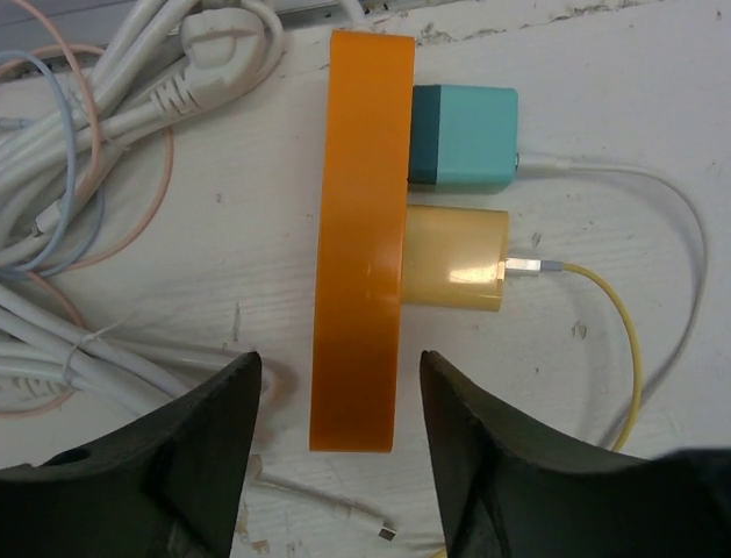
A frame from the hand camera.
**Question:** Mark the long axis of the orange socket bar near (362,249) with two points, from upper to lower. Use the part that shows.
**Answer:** (375,33) and (350,452)

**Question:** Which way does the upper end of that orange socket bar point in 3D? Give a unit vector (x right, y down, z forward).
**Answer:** [0.06, -1.00, 0.00]

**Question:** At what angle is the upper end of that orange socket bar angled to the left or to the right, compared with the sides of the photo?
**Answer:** to the right by 3°

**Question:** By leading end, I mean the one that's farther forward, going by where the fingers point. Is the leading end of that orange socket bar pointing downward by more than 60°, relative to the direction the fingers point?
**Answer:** nope

